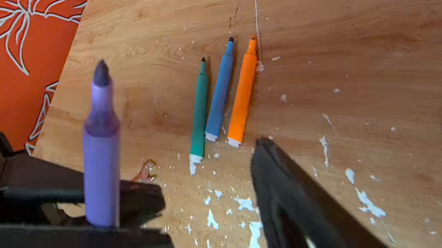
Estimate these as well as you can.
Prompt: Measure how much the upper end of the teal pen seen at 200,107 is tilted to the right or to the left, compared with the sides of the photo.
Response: 4° right.

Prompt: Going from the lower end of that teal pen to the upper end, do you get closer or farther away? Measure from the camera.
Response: Farther away.

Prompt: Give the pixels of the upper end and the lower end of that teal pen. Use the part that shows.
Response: 204,57 and 196,163

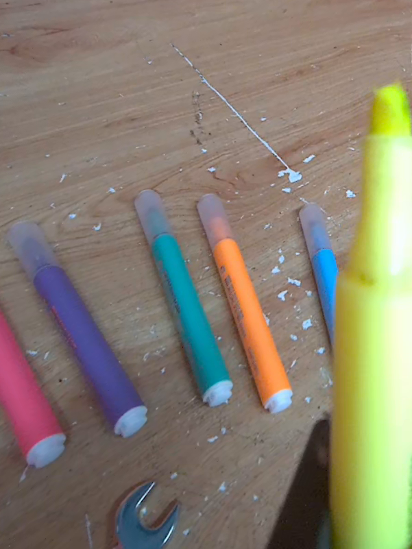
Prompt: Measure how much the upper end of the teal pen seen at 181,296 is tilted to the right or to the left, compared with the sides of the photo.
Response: 20° left.

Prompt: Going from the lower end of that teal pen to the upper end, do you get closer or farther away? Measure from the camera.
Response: Farther away.

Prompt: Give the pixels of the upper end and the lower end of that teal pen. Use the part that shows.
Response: 143,190 and 221,404

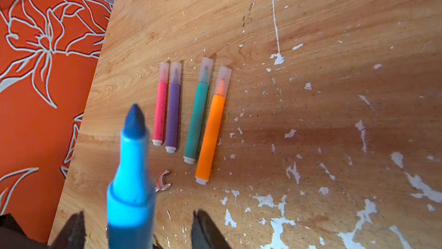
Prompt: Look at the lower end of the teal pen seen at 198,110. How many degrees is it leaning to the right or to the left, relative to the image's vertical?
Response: 10° left.

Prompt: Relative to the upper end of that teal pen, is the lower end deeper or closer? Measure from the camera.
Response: Closer.

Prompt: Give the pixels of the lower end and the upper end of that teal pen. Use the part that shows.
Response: 189,163 and 207,57

